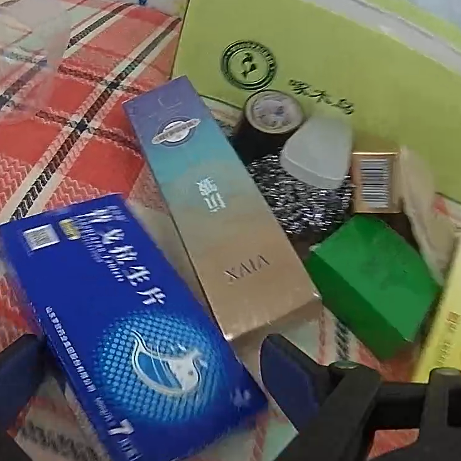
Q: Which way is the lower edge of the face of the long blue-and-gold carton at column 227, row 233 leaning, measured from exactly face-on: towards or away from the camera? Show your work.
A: Normal (right, down, forward): x=-0.16, y=-0.52, z=-0.84
Result: towards the camera
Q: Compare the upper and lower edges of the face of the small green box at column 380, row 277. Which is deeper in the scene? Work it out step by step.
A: Normal (right, down, forward): x=0.30, y=-0.64, z=-0.70
Result: the upper edge
